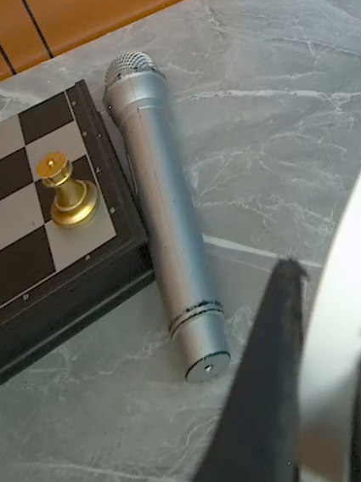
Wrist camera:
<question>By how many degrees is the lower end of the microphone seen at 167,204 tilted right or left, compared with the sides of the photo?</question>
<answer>Right by 14 degrees.</answer>
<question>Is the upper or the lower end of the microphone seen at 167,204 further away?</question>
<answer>The upper end.</answer>
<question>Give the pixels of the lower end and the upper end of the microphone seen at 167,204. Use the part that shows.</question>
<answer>209,379 and 130,52</answer>
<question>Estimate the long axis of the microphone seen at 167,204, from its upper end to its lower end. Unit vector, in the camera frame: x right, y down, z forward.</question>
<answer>[0.27, 0.81, -0.53]</answer>
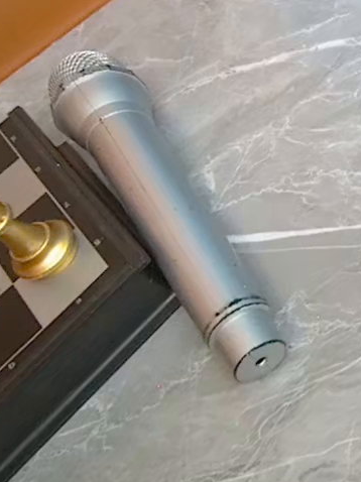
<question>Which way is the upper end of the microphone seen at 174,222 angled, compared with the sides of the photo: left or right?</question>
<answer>Left.</answer>
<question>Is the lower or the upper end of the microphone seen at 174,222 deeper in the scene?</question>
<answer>The upper end.</answer>
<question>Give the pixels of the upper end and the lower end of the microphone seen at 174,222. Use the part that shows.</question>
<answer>72,54 and 267,376</answer>
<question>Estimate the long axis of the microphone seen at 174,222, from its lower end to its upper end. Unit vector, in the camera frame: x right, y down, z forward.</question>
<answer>[-0.38, -0.66, 0.65]</answer>
